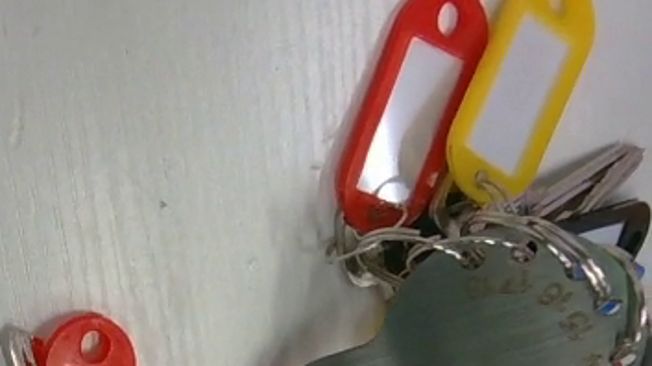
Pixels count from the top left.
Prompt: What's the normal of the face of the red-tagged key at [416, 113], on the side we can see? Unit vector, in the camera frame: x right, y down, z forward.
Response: (0.54, 0.10, -0.84)

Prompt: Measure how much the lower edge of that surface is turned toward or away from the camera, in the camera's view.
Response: 3° away

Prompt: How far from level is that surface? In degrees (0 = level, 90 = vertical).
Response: 0°

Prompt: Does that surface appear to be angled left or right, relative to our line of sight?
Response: Right

